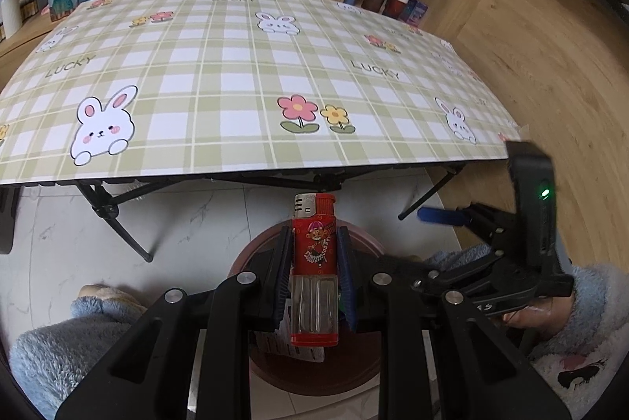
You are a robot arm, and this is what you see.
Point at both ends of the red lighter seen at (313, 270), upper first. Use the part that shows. (311, 193) and (315, 346)
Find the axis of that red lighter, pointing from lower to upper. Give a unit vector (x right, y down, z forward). (-0.03, -0.92, 0.38)
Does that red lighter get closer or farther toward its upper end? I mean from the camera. Farther
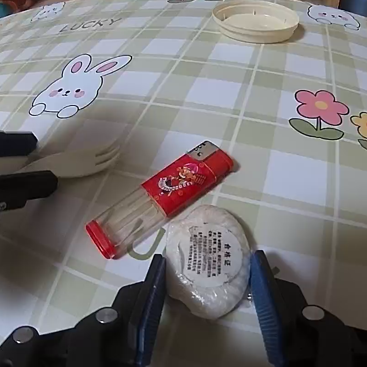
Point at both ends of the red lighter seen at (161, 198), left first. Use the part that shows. (94, 245) and (229, 152)
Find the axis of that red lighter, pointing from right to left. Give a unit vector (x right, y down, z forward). (-0.81, 0.55, -0.21)
